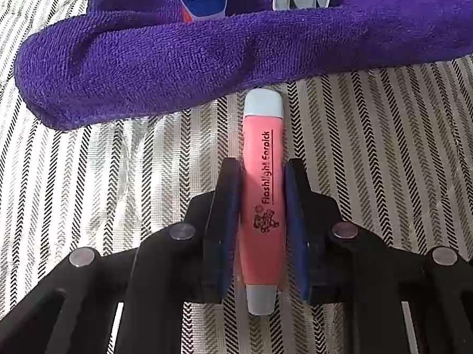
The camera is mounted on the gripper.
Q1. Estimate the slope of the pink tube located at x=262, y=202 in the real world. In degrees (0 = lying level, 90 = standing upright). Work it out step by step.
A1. Ends: lower x=259, y=315; upper x=264, y=89
Axis, upper to lower (right, down, forward): x=-0.04, y=0.99, z=-0.15
Up: x=-0.03, y=-0.26, z=-0.96
Result: 6°.

